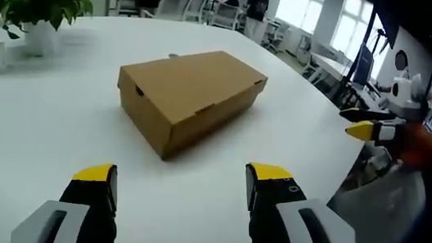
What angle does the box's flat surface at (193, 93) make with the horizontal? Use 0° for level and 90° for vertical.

0 deg

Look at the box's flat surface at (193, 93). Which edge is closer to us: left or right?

left

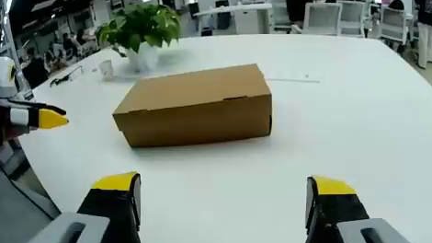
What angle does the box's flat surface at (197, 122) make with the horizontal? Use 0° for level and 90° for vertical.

87 deg

